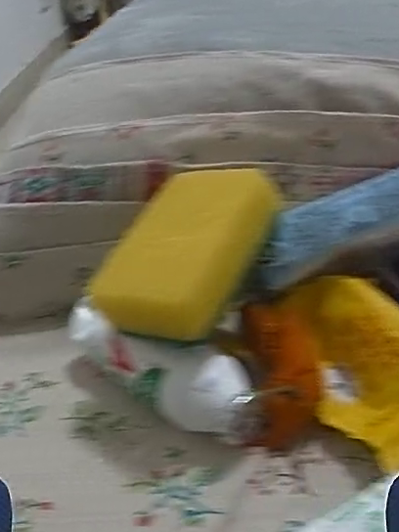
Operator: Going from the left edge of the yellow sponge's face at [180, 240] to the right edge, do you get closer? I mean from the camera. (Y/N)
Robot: Y
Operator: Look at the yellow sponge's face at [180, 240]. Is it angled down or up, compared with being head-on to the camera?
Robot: up
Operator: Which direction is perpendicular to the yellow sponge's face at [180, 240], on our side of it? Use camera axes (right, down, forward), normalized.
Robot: x=-0.42, y=-0.66, z=-0.62
